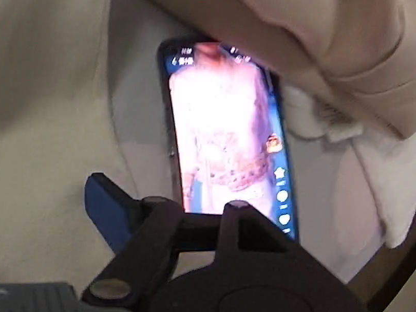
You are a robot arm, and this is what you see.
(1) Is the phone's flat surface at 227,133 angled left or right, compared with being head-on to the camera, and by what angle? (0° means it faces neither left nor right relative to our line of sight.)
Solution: Right by 26 degrees.
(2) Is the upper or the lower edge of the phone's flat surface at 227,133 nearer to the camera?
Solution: Lower.
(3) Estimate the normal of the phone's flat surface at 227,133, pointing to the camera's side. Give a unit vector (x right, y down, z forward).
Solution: x=0.37, y=-0.25, z=-0.89
